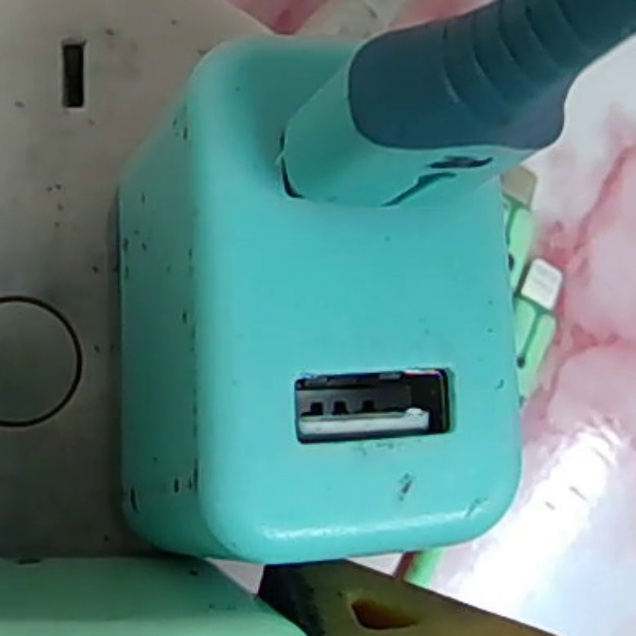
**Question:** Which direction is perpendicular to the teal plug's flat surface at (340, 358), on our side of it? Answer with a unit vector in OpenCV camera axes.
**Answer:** (0.30, -0.18, -0.93)

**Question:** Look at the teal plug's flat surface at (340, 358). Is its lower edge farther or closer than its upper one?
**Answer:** closer

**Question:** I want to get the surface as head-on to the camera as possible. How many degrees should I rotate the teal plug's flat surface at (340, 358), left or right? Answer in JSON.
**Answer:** {"turn": "left", "degrees": 19}

